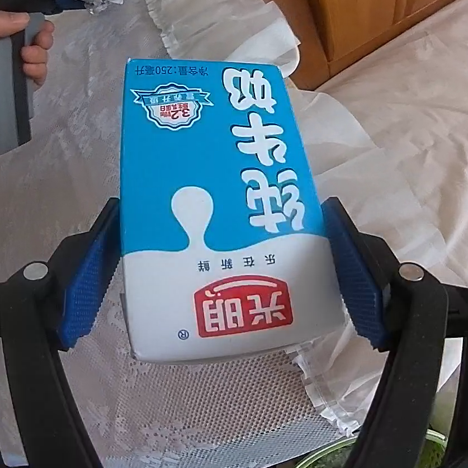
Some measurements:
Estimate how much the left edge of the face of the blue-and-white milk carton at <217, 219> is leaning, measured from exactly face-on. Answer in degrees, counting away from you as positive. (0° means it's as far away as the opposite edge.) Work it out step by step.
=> Normal (right, down, forward): x=0.13, y=-0.22, z=-0.97
Result: -5
